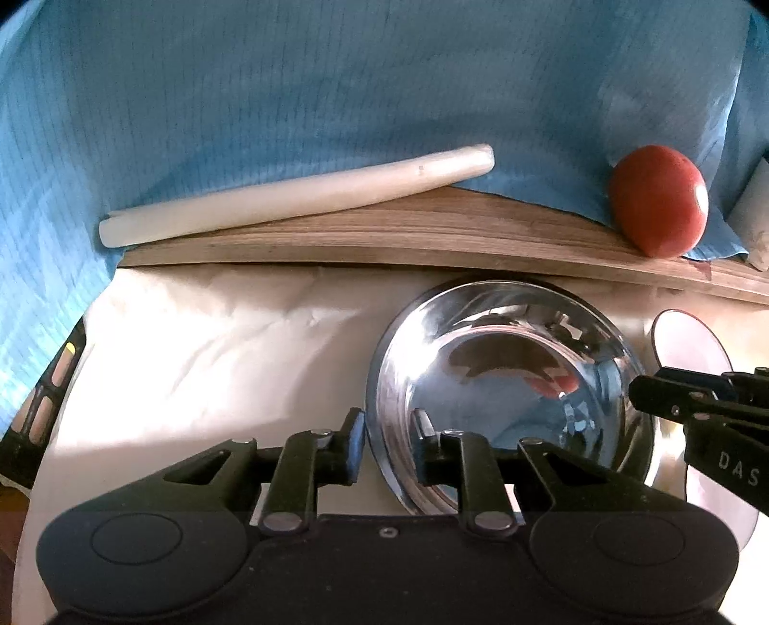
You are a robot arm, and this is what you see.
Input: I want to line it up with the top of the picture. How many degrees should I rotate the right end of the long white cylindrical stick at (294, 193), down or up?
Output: turn it 10° down
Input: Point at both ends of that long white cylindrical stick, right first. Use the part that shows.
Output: (495, 173) and (101, 244)
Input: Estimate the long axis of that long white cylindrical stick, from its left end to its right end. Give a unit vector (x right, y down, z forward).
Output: [0.98, -0.17, 0.13]
